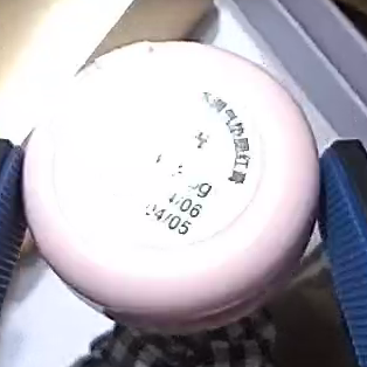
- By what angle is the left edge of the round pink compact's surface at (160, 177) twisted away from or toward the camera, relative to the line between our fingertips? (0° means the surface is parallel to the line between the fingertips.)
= away from the camera by 5°
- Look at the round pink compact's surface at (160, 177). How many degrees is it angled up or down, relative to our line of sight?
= up by 22°
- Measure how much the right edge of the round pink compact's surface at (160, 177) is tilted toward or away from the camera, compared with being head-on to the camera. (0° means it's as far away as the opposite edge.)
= toward the camera by 7°
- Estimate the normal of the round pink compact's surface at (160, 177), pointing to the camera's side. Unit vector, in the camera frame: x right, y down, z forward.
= (-0.08, -0.36, -0.93)
